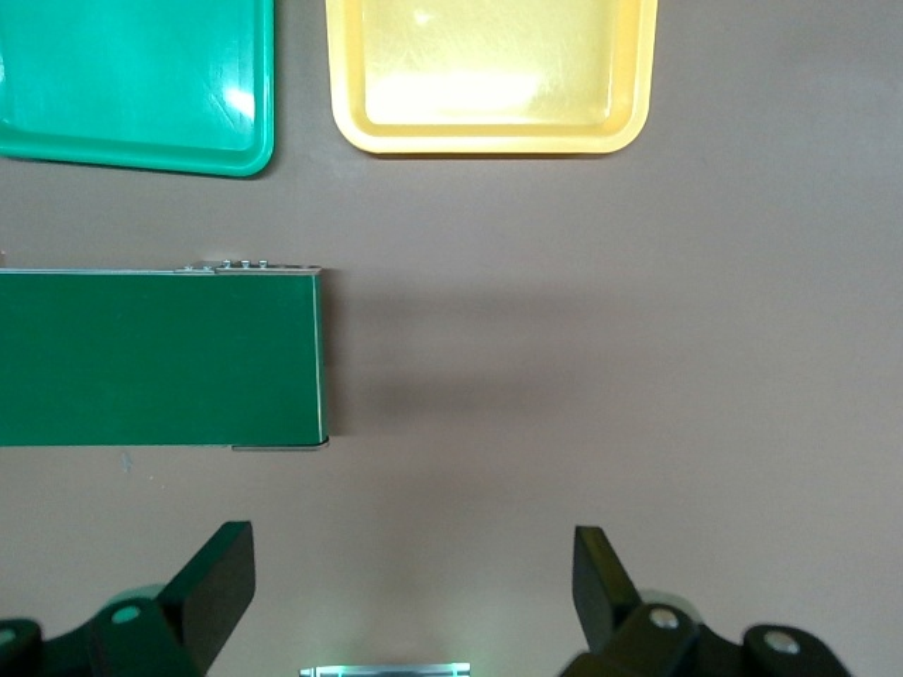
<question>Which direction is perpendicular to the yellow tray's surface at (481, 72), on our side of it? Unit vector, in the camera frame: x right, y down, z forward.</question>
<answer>x=0.04, y=0.26, z=-0.97</answer>
